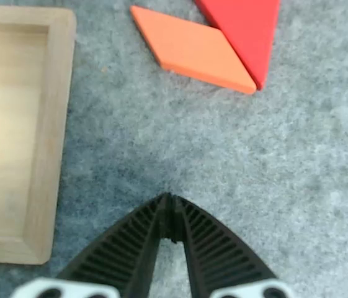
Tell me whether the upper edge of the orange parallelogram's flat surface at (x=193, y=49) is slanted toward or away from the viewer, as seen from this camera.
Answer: Away from the viewer.
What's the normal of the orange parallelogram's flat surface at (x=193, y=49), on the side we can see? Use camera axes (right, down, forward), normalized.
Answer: x=-0.03, y=-0.16, z=-0.99
